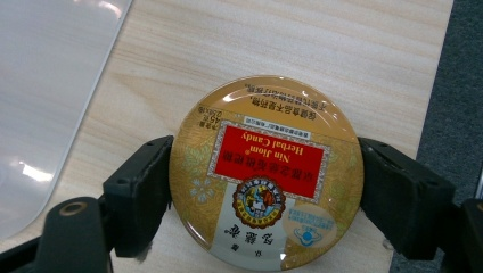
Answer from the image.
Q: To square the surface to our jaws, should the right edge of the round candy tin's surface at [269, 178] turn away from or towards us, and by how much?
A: turn it away from us by 1 degree
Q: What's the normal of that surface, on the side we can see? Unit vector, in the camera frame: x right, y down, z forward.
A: [0.00, -0.10, -1.00]
